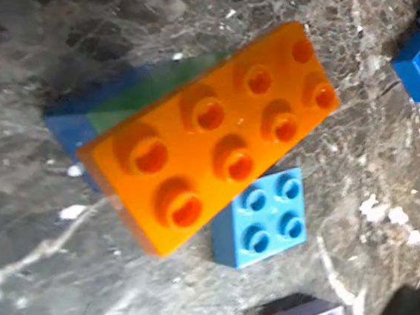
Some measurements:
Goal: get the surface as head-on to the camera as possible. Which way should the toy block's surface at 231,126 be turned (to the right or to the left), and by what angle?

turn it 26° left

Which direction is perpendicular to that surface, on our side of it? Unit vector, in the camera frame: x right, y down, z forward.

x=0.42, y=0.04, z=-0.91

